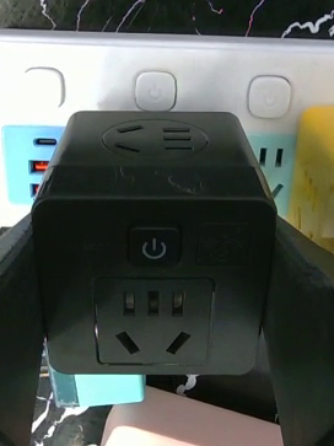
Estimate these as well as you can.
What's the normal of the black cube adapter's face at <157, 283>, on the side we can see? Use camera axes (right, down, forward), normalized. x=0.03, y=0.46, z=-0.89
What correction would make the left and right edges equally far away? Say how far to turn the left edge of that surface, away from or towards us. Turn it away from us by 1°.
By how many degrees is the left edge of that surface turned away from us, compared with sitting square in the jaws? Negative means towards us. -1
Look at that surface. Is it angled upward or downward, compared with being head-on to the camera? Down.
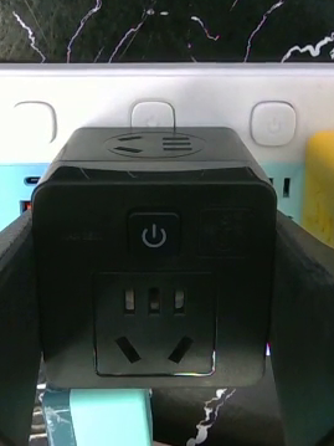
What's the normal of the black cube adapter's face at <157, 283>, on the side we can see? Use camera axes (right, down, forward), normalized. x=0.04, y=0.32, z=-0.95
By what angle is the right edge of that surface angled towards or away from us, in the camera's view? Away by 2°.
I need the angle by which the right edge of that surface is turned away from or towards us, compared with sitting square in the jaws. Away by 2°.
